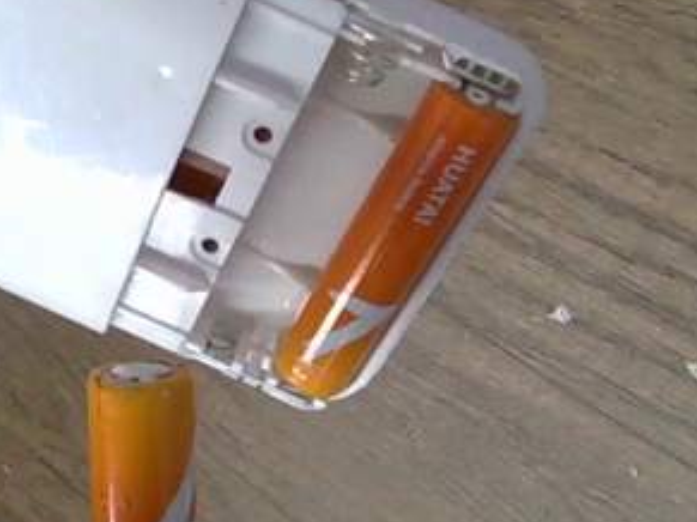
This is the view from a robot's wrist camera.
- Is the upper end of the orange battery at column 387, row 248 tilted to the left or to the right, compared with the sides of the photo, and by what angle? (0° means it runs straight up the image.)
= 32° to the right.
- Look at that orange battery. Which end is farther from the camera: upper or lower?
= The lower end.
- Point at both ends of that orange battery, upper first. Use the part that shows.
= column 479, row 99 and column 300, row 390
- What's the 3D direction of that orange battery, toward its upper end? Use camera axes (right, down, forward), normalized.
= [0.46, -0.79, -0.41]
